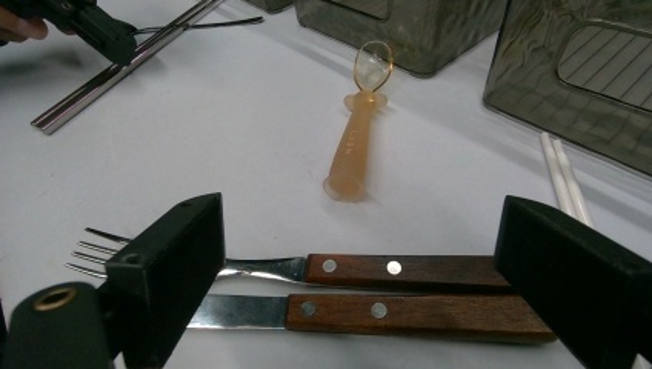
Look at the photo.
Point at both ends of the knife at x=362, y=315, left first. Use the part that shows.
x=191, y=310 and x=552, y=320
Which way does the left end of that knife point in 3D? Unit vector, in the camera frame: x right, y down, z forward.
x=-0.98, y=0.04, z=0.17
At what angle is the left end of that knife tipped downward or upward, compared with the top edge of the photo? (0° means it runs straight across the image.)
2° up
